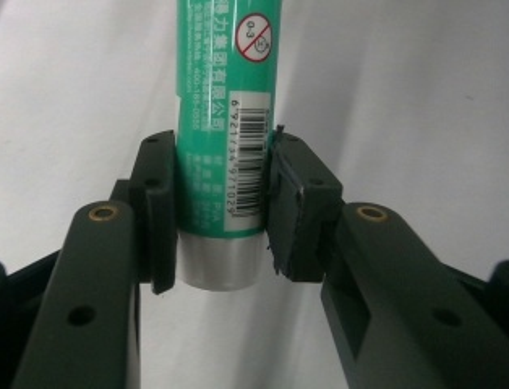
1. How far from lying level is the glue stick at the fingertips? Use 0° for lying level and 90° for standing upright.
30 degrees
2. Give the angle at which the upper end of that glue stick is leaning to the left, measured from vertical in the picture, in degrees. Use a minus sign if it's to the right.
-2
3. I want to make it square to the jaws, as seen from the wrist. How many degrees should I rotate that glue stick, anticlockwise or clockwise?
Turn it anticlockwise by 1 degree
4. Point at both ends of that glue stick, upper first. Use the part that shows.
(228,0) and (217,290)
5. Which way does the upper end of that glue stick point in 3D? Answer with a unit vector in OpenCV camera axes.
x=0.06, y=-0.98, z=-0.20
